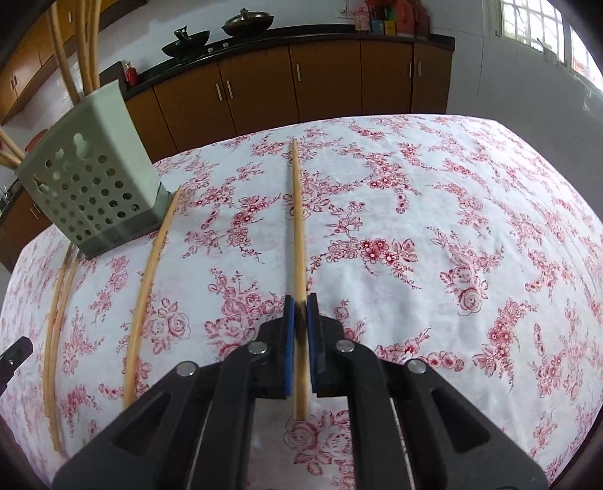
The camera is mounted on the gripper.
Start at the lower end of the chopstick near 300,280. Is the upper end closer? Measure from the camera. No
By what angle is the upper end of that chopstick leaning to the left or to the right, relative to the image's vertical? 2 degrees to the left
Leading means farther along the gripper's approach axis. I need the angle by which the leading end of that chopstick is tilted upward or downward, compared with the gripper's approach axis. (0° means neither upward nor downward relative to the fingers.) 36 degrees upward
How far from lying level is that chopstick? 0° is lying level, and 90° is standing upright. 0 degrees
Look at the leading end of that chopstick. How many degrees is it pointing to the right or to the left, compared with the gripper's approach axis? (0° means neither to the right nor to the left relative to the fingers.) 2 degrees to the left
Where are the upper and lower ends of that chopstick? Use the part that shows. 296,138 and 304,420
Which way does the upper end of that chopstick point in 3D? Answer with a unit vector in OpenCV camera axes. [-0.03, -0.78, 0.63]
